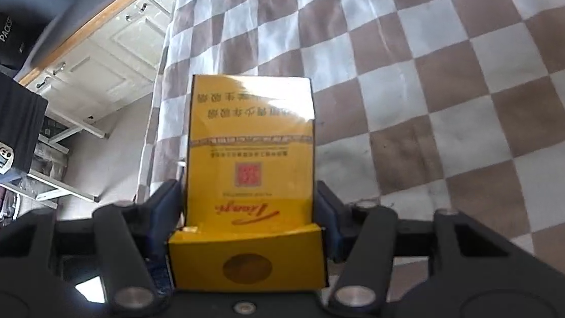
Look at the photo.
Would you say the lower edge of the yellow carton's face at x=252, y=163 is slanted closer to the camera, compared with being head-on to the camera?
Yes
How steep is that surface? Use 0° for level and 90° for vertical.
30 degrees
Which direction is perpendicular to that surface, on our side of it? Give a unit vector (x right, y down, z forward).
(-0.01, -0.34, -0.94)
